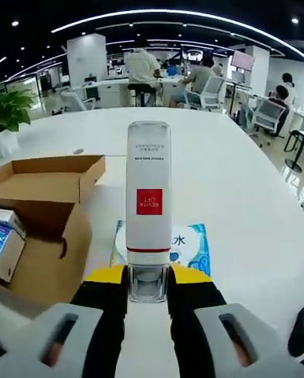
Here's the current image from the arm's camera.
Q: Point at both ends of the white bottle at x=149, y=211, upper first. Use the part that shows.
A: x=149, y=121 and x=148, y=301
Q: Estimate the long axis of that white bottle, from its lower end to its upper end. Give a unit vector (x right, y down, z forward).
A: [0.00, -1.00, -0.01]
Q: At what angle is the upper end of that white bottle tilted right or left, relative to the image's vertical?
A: 0°.
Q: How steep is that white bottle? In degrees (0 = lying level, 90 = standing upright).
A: 48°.
